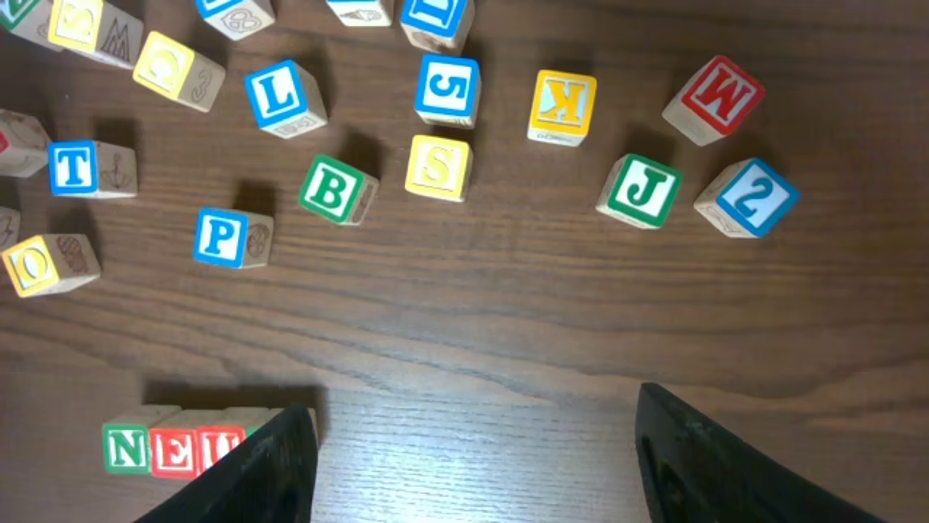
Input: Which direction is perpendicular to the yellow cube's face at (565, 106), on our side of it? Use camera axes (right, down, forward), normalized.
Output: x=-0.10, y=0.07, z=-0.99
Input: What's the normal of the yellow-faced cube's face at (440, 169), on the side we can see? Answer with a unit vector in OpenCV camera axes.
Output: x=-0.10, y=0.07, z=-0.99
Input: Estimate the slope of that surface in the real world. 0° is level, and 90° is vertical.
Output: 1 degree.
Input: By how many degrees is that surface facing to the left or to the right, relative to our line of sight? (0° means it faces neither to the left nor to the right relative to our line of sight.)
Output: To the left by 9 degrees.
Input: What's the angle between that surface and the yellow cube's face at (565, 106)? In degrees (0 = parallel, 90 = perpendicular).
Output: 0 degrees.
